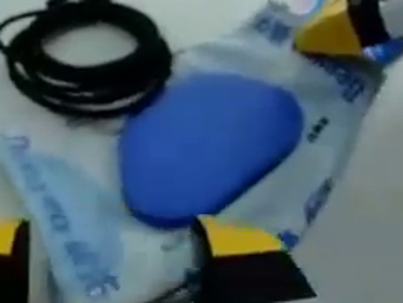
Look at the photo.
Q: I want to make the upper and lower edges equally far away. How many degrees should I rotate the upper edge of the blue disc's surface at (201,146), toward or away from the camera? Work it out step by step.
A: Normal (right, down, forward): (0.17, -0.56, -0.81)
Result: Turn it toward the camera by 35°.
